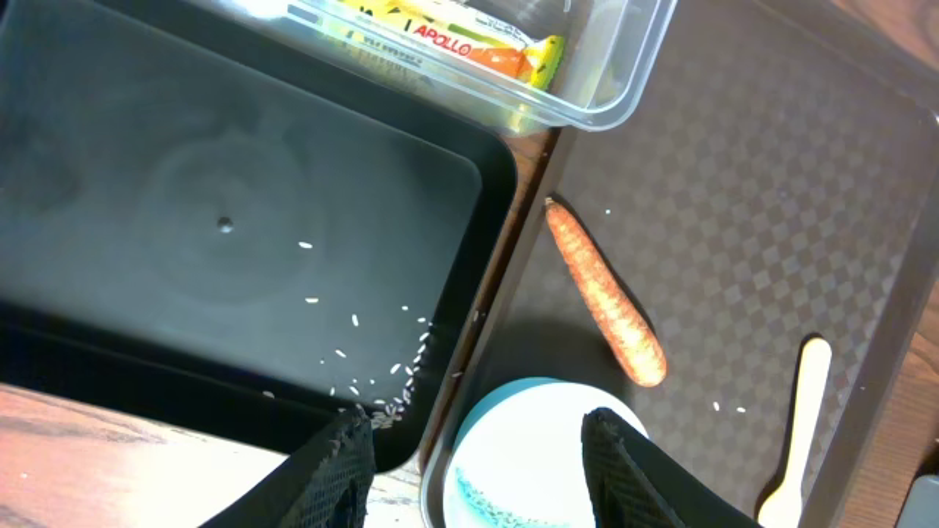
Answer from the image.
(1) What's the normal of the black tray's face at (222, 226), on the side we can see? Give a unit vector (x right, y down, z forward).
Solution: (0.19, 0.09, -0.98)
